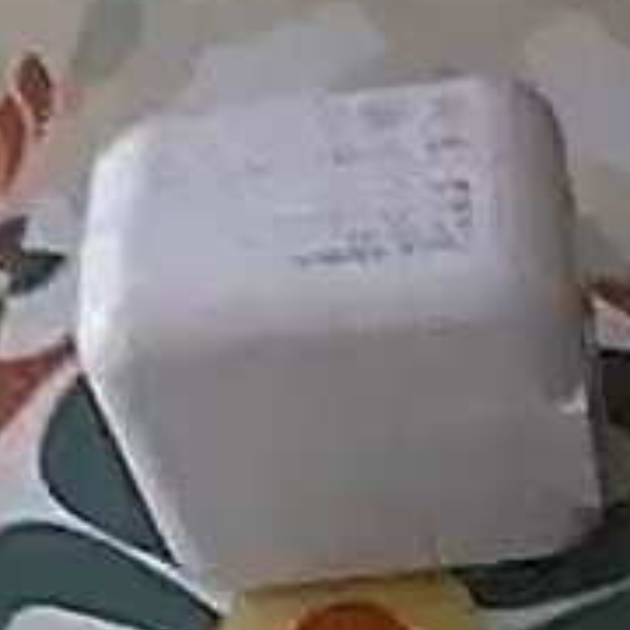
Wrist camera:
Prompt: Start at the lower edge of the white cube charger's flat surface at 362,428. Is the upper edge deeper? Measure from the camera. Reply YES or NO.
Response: NO

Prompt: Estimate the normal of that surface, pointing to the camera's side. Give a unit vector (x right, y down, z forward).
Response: (-0.02, 0.75, -0.66)

